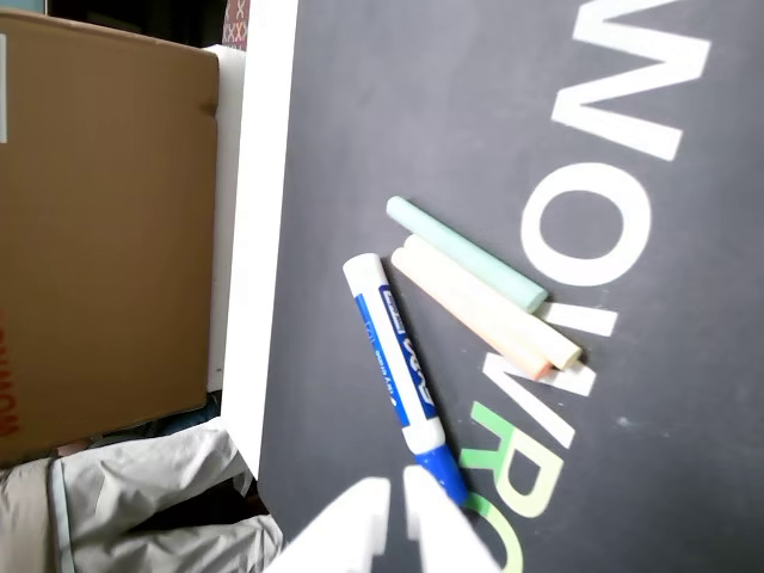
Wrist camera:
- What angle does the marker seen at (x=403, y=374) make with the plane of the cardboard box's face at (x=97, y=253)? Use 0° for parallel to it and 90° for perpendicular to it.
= 45°
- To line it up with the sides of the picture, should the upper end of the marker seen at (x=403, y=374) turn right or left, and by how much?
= Turn it 21° right
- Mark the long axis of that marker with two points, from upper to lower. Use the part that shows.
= (x=356, y=256) and (x=456, y=509)
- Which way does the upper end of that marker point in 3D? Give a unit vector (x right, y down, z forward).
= x=-0.36, y=-0.90, z=0.26
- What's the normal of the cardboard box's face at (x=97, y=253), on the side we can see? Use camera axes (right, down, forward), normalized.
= x=0.56, y=0.35, z=-0.75
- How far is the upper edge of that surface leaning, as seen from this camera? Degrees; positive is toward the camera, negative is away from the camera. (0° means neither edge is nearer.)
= 17
